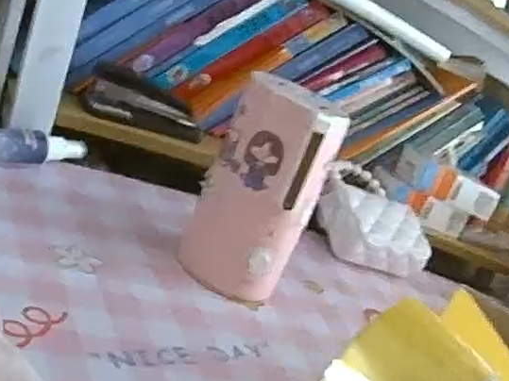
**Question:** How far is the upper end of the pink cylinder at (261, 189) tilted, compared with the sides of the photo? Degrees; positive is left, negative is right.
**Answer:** -24

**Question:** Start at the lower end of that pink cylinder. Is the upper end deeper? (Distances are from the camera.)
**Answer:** No

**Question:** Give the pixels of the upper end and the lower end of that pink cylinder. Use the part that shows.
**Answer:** (304, 88) and (214, 290)

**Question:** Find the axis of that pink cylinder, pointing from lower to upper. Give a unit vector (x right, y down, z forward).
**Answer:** x=0.41, y=-0.86, z=-0.29

